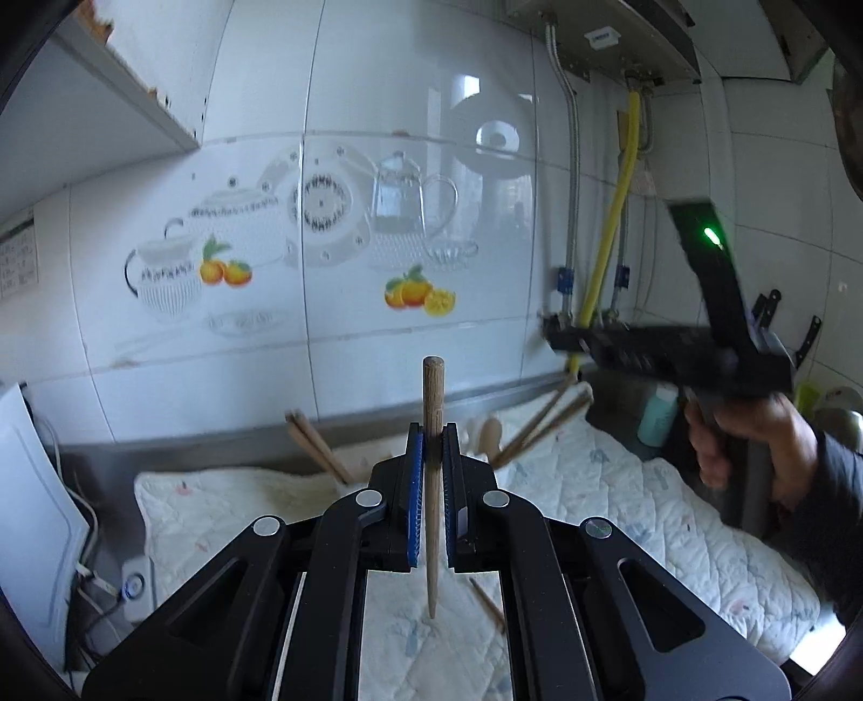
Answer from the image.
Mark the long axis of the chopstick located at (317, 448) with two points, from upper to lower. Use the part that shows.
(286, 413) and (349, 482)
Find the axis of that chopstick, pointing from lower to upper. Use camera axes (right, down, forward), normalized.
(-0.21, -0.71, -0.67)
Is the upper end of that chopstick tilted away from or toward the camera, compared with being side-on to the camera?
Toward
